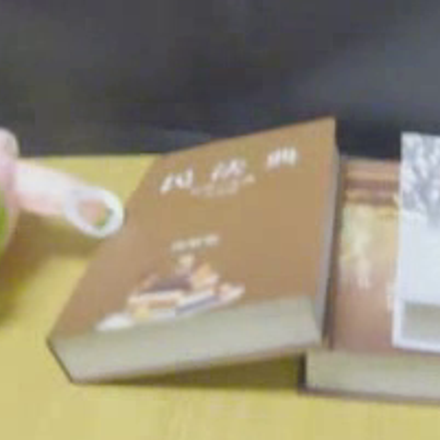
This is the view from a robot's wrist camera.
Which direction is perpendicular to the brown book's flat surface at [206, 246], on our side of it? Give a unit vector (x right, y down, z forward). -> x=-0.32, y=-0.84, z=-0.43
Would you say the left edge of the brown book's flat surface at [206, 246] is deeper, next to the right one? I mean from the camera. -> Yes
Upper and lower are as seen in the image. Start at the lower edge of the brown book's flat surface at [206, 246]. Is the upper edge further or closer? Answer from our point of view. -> Further
